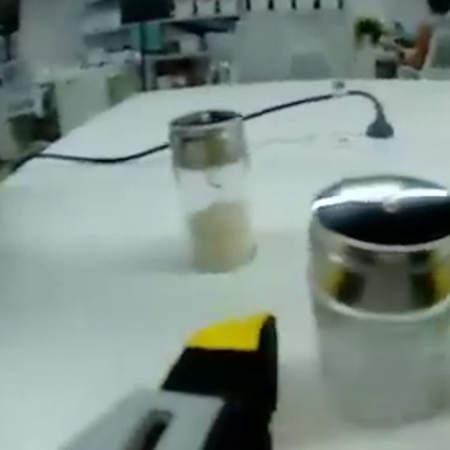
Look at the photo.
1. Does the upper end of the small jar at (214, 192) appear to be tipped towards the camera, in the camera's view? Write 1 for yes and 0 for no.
1
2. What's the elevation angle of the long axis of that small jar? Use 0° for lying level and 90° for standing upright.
87°
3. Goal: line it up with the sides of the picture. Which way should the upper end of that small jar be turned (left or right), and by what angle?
turn it right by 6°
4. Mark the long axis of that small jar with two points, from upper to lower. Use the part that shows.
(208, 111) and (226, 271)
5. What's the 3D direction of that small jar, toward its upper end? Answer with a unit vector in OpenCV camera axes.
x=-0.11, y=-0.88, z=-0.47
